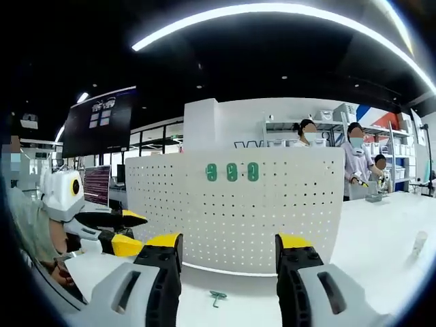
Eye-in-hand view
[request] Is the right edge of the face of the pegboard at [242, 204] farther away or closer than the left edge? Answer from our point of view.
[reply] Closer.
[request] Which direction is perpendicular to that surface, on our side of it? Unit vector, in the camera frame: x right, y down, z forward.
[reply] x=-0.31, y=-0.01, z=-0.95
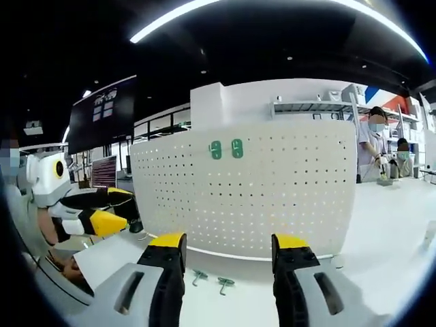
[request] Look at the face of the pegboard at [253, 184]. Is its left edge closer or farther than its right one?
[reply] Farther.
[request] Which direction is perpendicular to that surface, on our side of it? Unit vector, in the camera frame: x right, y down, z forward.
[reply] x=-0.37, y=0.10, z=-0.92
